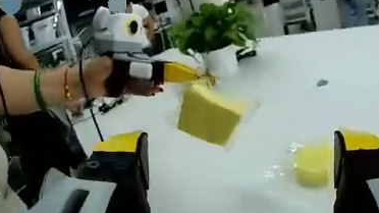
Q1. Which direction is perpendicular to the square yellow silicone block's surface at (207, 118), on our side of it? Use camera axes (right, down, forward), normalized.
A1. (-0.33, 0.38, -0.86)

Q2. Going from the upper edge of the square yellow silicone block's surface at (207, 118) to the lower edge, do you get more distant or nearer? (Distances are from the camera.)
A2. More distant.

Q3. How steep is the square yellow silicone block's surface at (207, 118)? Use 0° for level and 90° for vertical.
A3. 81 degrees.

